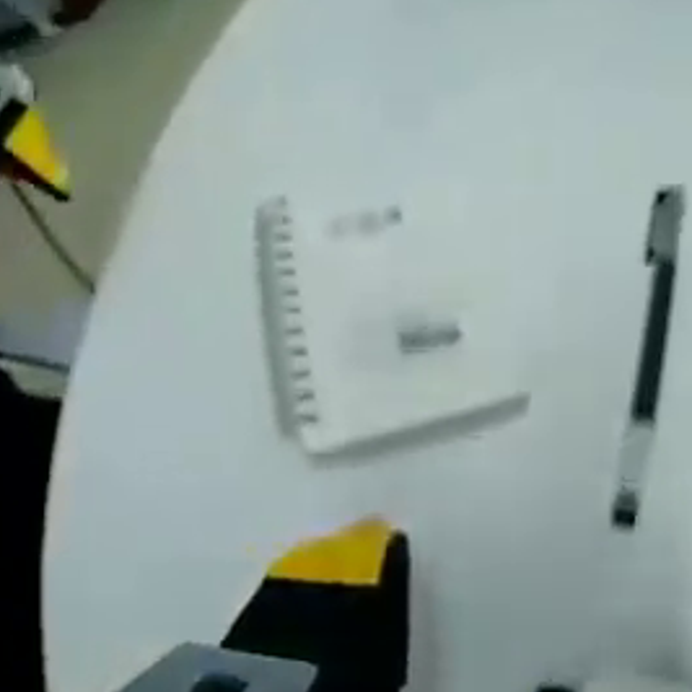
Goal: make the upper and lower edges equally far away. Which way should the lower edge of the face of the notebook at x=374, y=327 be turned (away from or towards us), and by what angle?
turn it away from us by 23 degrees
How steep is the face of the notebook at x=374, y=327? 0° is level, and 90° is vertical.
2 degrees
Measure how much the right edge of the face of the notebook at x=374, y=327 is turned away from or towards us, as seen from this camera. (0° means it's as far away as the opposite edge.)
towards by 10 degrees
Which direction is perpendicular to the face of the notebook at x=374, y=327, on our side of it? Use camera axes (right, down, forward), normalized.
x=-0.22, y=-0.36, z=-0.91
